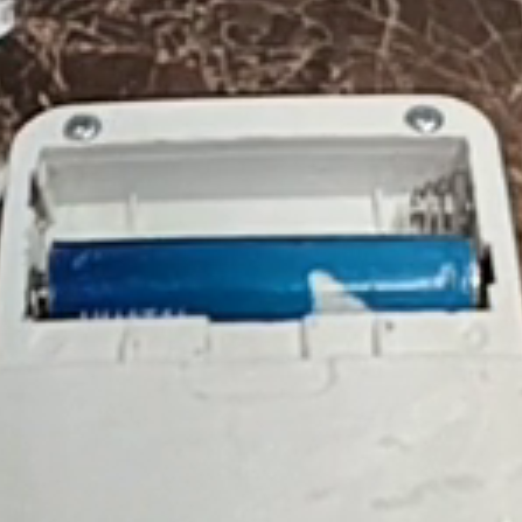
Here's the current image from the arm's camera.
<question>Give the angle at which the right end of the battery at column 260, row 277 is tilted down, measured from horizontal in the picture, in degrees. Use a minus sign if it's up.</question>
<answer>-1</answer>
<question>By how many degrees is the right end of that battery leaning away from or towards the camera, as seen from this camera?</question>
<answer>2 degrees towards the camera</answer>
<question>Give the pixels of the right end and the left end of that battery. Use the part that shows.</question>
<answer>column 478, row 274 and column 42, row 285</answer>
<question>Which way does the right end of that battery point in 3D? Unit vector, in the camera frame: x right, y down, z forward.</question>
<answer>[1.00, -0.03, -0.04]</answer>
